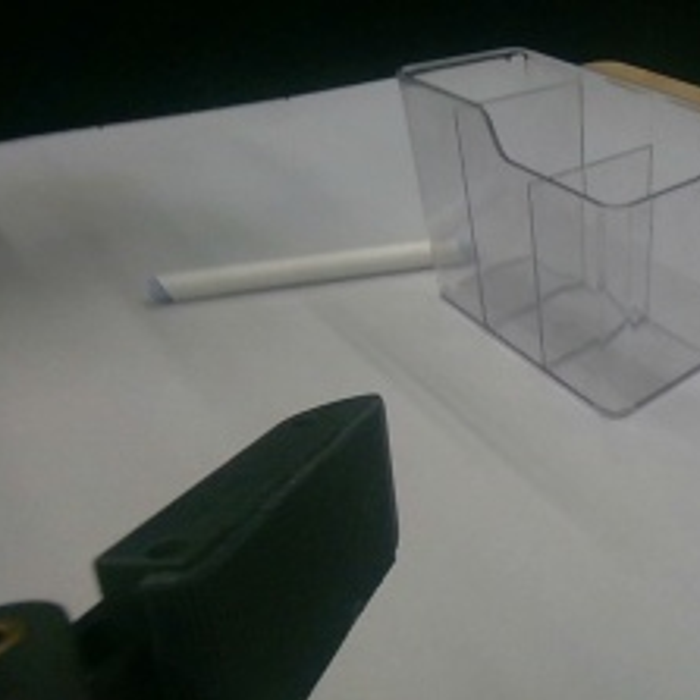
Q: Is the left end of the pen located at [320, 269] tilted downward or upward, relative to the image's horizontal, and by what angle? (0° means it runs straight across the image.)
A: down by 8 deg
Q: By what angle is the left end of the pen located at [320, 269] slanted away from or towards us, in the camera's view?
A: away by 8 deg
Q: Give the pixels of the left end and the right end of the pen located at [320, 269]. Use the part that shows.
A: [150, 292] and [466, 249]
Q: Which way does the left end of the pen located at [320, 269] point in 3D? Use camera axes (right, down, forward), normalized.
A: x=-0.98, y=0.18, z=0.12
